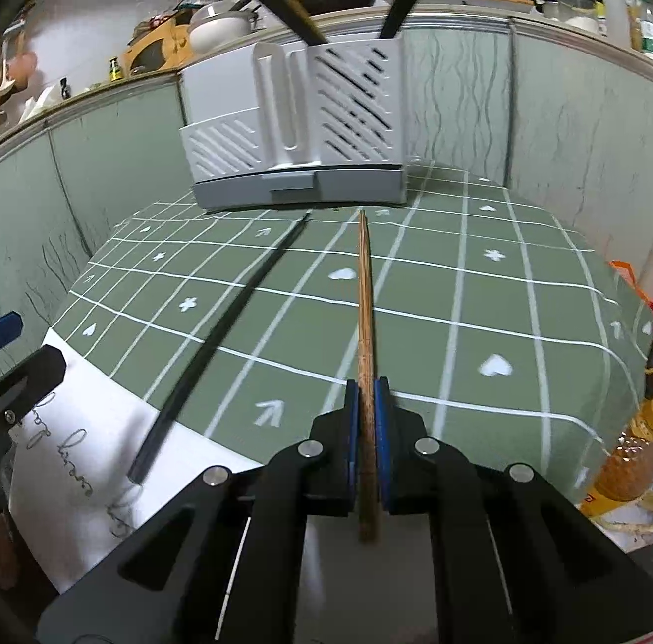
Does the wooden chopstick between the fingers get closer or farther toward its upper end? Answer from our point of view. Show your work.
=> Ends: upper x=363, y=208; lower x=368, y=542
Axis, lower to upper (right, down, forward): (0.08, -0.69, 0.72)
Result: Farther.
